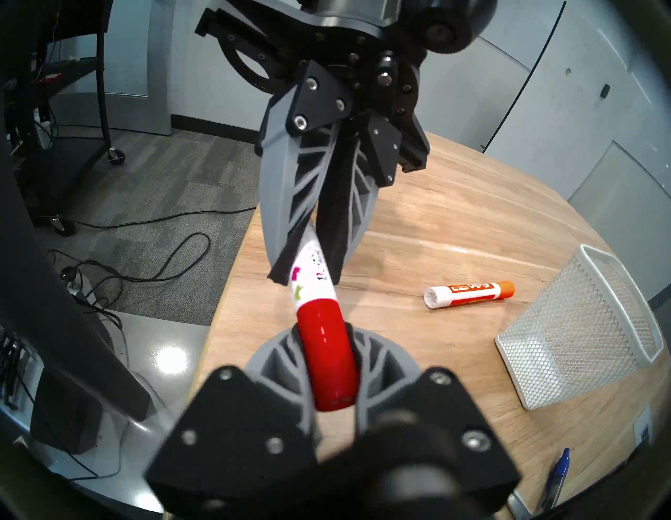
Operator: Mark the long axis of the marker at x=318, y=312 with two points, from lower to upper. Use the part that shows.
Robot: x=339, y=409 and x=299, y=224
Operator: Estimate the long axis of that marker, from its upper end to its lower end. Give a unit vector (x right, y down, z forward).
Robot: [0.23, 0.85, -0.46]
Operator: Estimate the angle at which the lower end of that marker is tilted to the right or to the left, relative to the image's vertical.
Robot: 12° right
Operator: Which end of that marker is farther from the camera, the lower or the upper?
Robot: upper
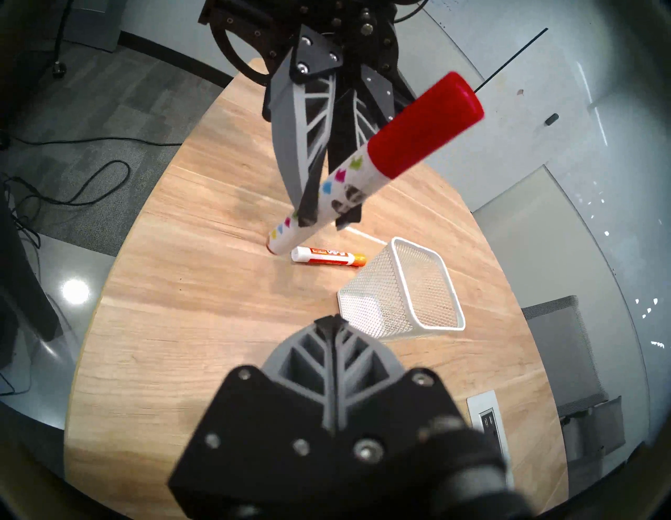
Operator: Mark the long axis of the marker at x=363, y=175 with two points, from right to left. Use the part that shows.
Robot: x=470, y=88 and x=272, y=254
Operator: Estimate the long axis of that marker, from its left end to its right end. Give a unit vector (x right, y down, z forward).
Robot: [0.57, -0.31, -0.76]
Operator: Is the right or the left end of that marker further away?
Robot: left
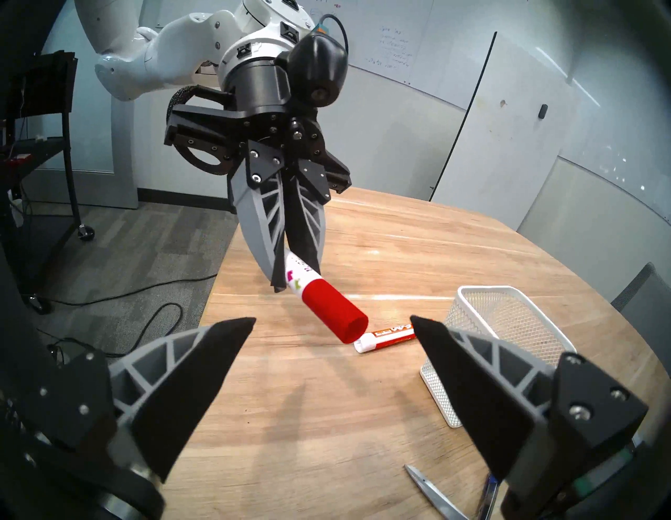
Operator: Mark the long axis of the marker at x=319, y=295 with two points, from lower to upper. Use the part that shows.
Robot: x=361, y=336 and x=279, y=254
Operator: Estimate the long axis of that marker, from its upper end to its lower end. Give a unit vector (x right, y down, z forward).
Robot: [0.59, 0.46, -0.67]
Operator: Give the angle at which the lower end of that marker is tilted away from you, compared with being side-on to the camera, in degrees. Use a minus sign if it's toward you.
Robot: -42
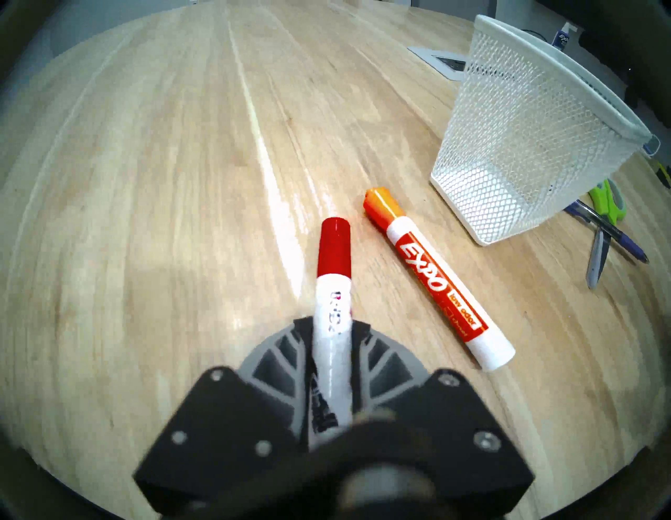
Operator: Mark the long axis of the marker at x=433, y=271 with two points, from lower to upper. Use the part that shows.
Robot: x=502, y=365 and x=368, y=190
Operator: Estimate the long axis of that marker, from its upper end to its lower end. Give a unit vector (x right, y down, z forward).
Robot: [0.48, 0.78, -0.39]
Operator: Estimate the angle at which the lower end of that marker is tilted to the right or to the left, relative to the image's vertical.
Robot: 37° right
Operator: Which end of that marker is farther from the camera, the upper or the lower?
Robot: upper
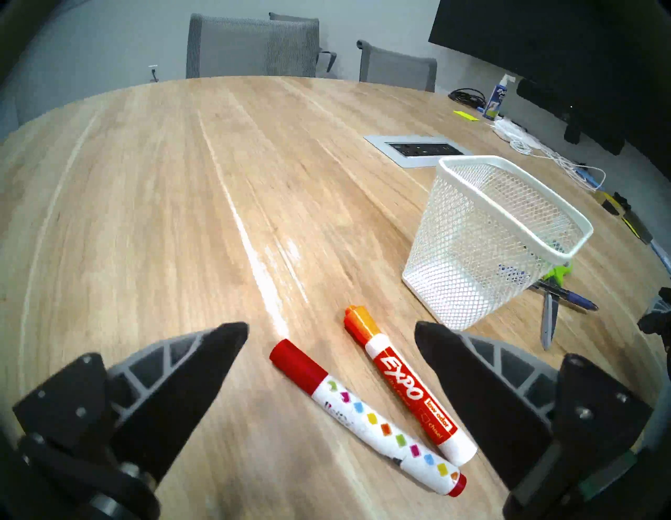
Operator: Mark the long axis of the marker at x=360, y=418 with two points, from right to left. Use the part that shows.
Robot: x=462, y=490 and x=275, y=345
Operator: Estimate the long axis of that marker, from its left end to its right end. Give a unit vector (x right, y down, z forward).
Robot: [0.78, 0.53, -0.32]
